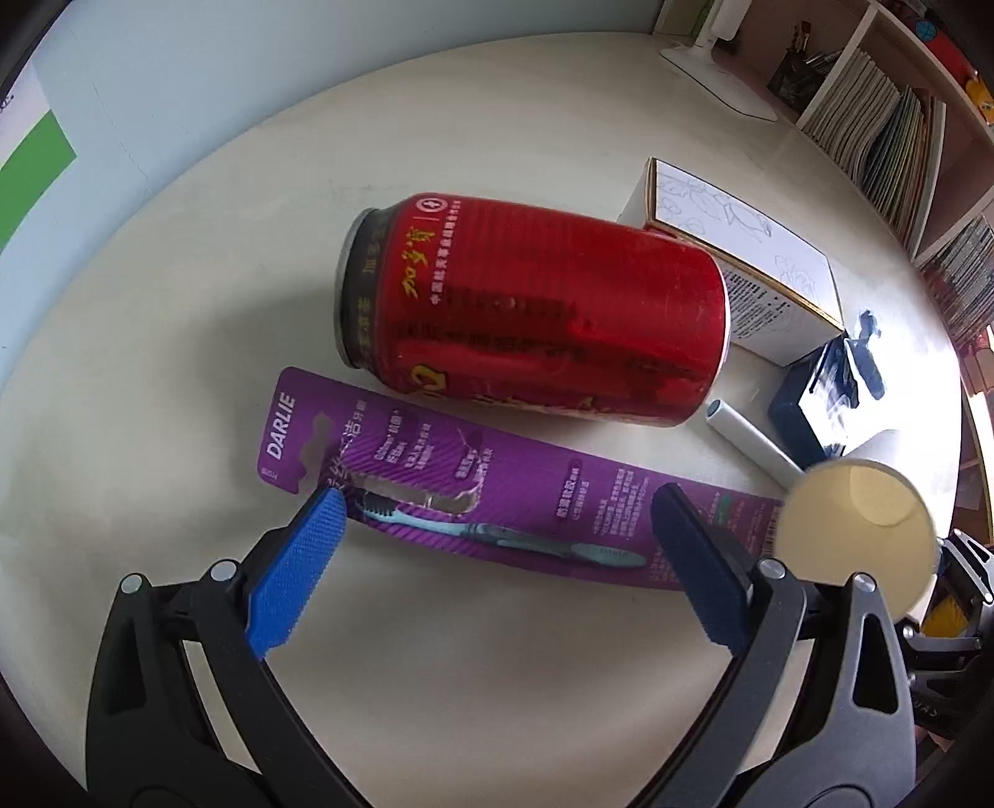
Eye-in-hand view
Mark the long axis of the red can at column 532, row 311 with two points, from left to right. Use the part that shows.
column 335, row 283 and column 726, row 354
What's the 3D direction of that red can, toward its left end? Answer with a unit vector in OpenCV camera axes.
x=-0.99, y=-0.15, z=-0.06
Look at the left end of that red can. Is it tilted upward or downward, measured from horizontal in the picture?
Upward.
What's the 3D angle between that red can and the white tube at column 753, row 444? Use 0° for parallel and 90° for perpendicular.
26°.
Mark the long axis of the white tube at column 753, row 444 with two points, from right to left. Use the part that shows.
column 796, row 483 and column 707, row 406
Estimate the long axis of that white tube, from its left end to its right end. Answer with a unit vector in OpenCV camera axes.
x=0.82, y=0.56, z=-0.03
